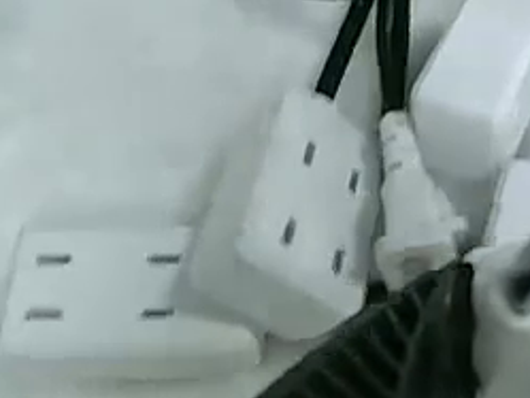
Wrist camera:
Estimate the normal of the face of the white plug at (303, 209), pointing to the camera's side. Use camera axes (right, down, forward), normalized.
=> (0.45, -0.45, -0.77)
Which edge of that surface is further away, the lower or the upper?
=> Upper
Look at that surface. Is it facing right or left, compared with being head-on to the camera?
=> Right
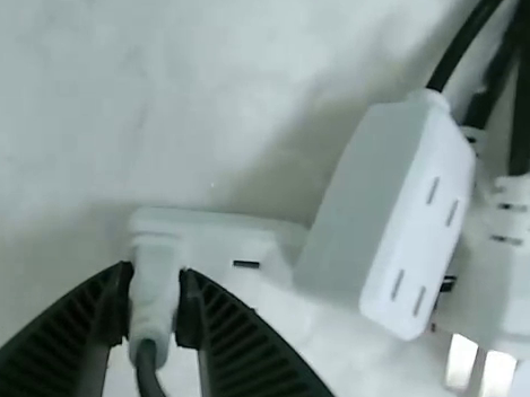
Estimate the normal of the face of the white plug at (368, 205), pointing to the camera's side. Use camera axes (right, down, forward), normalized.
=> (-0.51, -0.22, -0.83)
